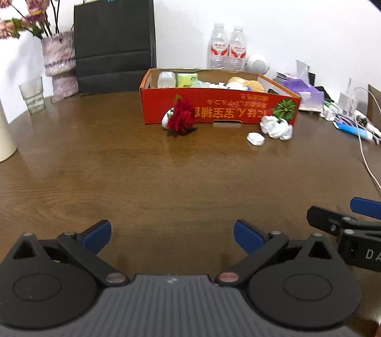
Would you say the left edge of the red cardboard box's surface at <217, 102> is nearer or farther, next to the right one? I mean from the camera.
Nearer.

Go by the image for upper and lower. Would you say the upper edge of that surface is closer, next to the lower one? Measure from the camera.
Yes.

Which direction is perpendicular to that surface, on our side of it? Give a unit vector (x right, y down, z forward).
[0.11, 0.66, -0.74]

